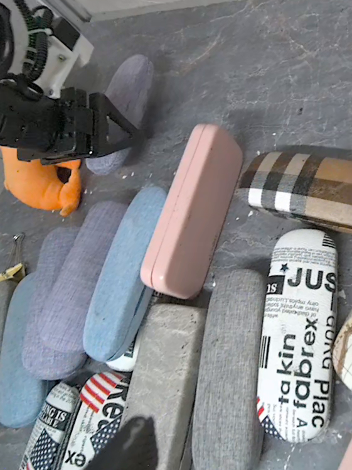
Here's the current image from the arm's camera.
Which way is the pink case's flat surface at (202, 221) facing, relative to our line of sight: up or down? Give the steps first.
Normal (right, down, forward): (0.75, 0.17, -0.64)
Result: down
